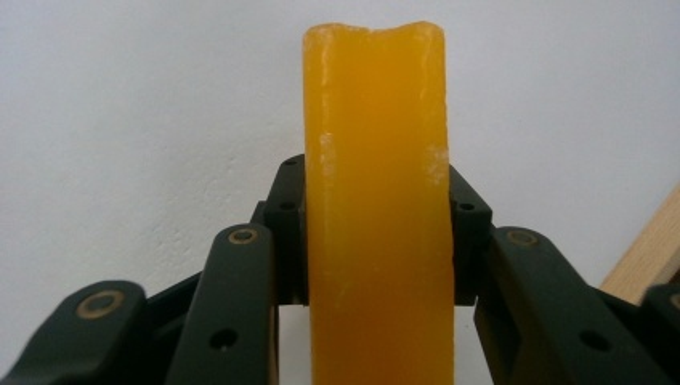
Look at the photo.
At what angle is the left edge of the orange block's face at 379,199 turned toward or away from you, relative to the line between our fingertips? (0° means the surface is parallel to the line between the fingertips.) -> Toward me by 2 degrees
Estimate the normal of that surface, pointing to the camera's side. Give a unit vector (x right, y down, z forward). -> [0.03, -0.02, -1.00]
